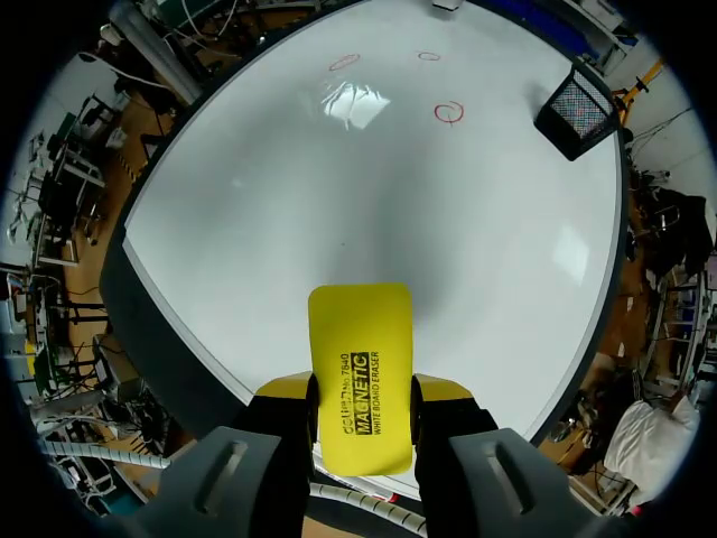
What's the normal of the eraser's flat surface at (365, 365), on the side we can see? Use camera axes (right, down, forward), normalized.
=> (-0.02, -0.23, -0.97)
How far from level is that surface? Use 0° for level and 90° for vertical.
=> 8°
